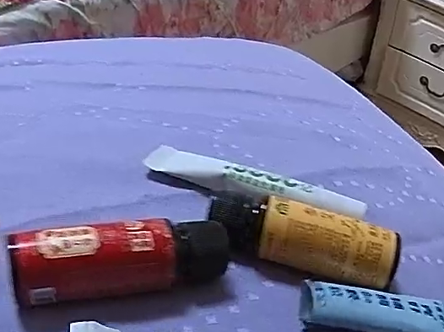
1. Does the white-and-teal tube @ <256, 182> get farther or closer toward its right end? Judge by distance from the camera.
closer
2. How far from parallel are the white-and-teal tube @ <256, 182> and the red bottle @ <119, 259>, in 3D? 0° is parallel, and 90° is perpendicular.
43 degrees
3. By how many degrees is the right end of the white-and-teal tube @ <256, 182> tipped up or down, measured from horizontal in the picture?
13 degrees down
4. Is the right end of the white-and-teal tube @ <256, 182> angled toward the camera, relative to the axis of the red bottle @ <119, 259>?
yes
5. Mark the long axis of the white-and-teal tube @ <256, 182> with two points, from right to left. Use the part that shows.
<367, 210> and <144, 160>
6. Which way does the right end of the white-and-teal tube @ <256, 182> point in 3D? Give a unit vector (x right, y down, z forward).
x=0.95, y=0.18, z=-0.27
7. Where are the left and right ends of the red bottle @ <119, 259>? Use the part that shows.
<10, 273> and <229, 248>
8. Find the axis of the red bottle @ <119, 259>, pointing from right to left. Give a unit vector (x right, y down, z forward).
x=-0.90, y=0.04, z=-0.44
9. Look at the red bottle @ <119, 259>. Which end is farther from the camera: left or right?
the right end
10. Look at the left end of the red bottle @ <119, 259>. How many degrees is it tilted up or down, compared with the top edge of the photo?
7 degrees down
